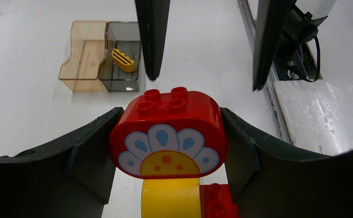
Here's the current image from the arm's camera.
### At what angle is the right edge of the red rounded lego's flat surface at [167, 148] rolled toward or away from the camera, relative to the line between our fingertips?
toward by 5 degrees

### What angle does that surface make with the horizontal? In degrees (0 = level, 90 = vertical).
50 degrees

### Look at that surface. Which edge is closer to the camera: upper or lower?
upper

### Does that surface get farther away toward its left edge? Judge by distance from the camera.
yes

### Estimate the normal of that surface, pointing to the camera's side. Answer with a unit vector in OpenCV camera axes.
x=-0.09, y=0.46, z=-0.88

